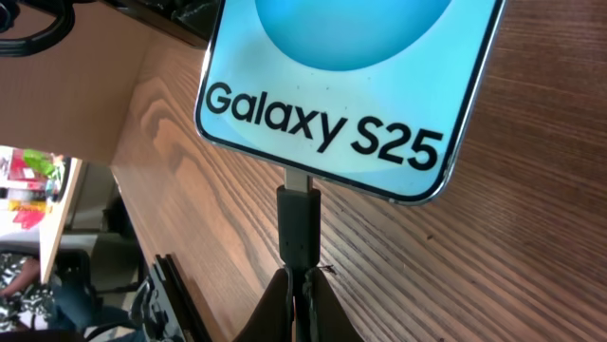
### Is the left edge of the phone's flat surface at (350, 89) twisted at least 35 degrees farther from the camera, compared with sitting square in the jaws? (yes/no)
no

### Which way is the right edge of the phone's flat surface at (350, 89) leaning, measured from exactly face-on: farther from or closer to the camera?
closer to the camera

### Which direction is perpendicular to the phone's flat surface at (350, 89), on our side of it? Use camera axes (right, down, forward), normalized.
(-0.35, 0.01, -0.94)

